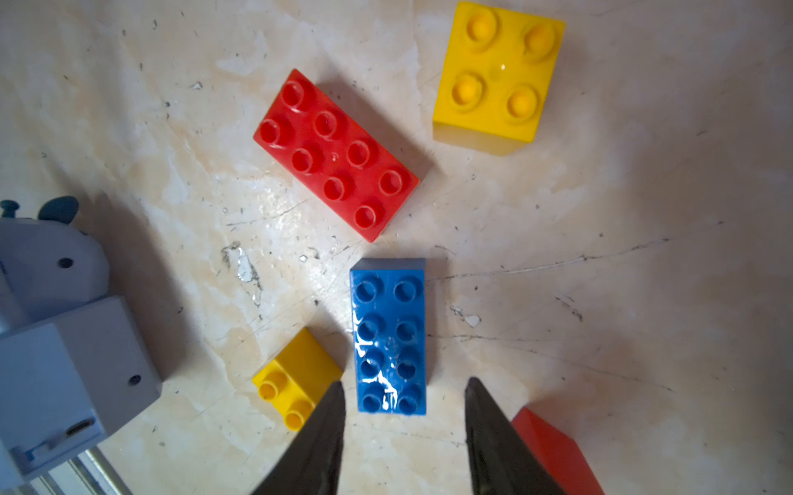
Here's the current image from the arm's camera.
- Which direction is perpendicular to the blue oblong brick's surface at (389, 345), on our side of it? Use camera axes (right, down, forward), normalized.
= (-0.10, 0.17, -0.98)
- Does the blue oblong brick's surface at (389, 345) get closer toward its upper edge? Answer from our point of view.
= Yes.
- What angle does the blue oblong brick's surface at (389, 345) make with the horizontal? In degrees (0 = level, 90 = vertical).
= 1°.
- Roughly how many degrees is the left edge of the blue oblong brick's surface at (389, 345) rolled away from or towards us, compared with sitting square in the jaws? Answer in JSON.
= {"direction": "away", "degrees": 5}
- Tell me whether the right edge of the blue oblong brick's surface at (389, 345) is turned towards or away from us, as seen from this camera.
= Towards.
